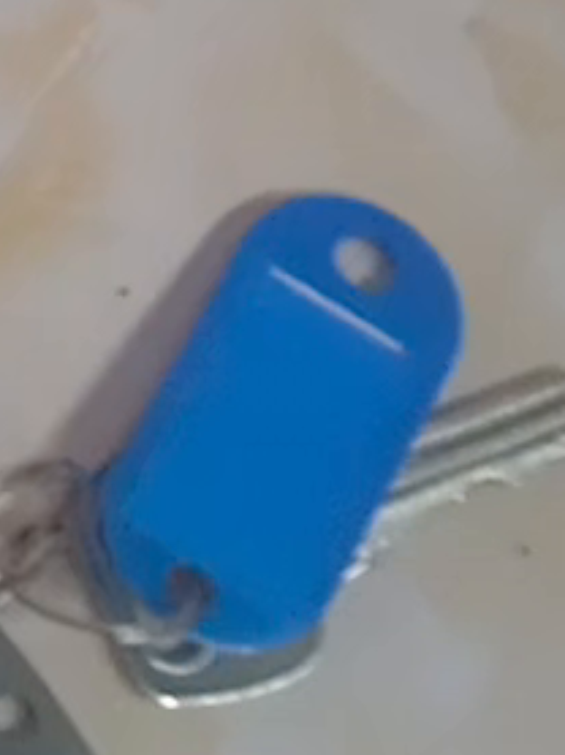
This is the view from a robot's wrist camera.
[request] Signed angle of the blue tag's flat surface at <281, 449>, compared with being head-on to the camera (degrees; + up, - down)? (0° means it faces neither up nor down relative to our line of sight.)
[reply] 13
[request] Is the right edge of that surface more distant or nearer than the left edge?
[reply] More distant
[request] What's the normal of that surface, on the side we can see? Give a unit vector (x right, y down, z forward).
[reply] x=0.38, y=-0.24, z=-0.89
